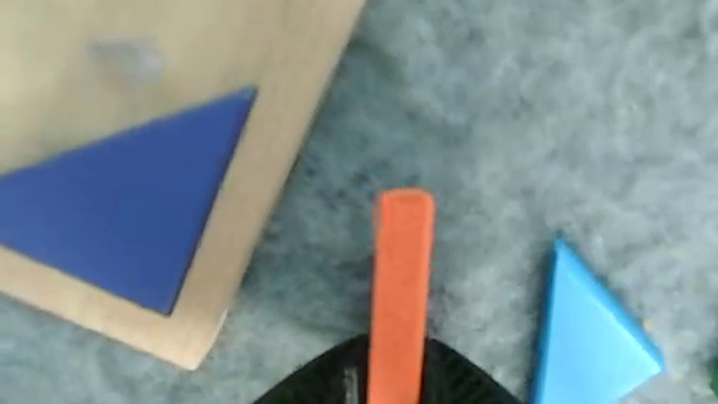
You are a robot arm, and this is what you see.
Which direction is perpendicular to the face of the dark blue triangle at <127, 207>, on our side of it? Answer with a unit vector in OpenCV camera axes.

x=-0.11, y=0.26, z=-0.96

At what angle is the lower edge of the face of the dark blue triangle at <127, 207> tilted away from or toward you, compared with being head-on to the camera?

Away by 18°

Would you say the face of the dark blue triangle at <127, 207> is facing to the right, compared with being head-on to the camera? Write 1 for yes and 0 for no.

0

